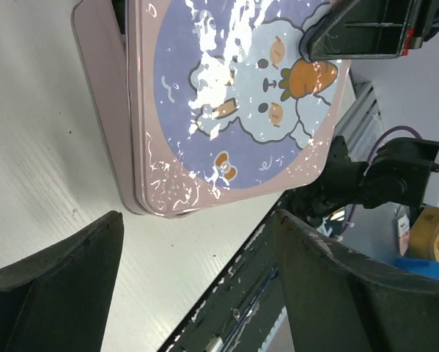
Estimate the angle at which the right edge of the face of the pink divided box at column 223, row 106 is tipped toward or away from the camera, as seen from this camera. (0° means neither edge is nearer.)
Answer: away from the camera by 34 degrees
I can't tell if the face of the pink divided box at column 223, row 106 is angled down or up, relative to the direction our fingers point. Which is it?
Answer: up
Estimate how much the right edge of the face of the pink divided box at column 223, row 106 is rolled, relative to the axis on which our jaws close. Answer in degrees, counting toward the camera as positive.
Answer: -29
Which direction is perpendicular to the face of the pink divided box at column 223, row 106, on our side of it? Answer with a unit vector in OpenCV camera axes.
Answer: [0.54, 0.29, -0.79]
